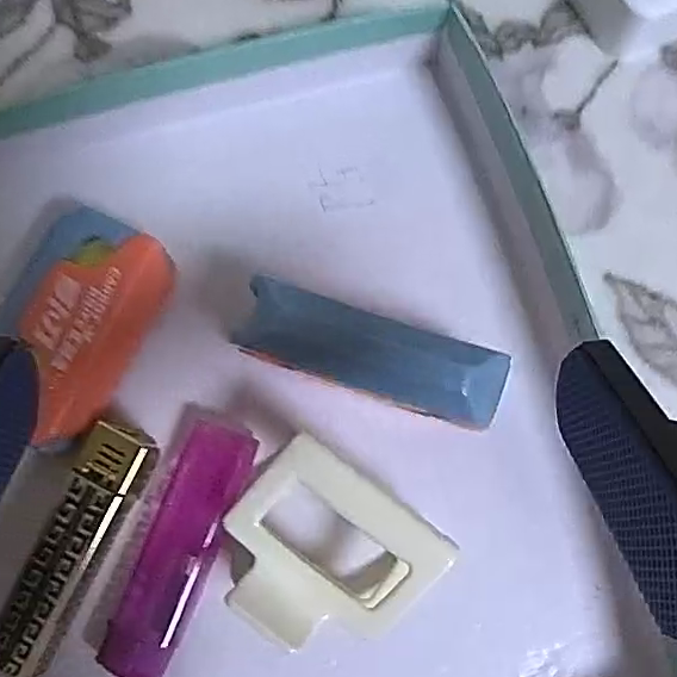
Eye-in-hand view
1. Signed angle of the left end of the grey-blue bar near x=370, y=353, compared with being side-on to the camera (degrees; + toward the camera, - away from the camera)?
3
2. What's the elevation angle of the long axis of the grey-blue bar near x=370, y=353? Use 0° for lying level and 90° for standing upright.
2 deg
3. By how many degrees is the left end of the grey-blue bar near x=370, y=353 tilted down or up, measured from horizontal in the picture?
up by 20 deg
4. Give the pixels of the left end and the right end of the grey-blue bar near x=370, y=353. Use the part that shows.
x=240, y=305 and x=502, y=397
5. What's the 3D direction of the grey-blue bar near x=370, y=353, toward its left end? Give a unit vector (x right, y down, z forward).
(-0.94, -0.35, 0.00)
